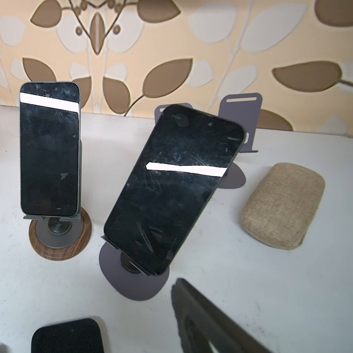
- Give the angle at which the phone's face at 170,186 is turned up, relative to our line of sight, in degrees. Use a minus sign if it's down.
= 2
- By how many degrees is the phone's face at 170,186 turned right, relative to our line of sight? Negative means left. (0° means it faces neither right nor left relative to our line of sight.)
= -7
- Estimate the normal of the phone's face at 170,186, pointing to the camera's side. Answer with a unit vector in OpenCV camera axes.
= x=-0.09, y=-0.07, z=-0.99
